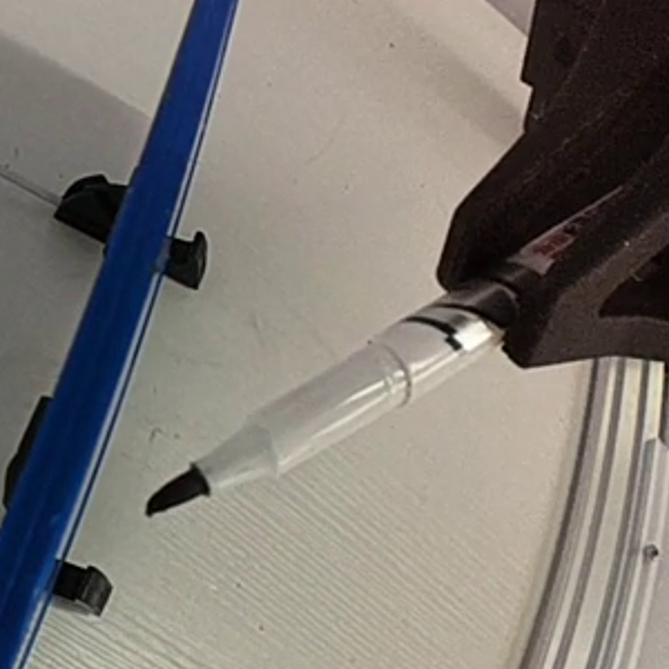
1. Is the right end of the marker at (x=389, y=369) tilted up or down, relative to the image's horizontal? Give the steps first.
Ends: right (x=616, y=202); left (x=149, y=517)
Result: Up
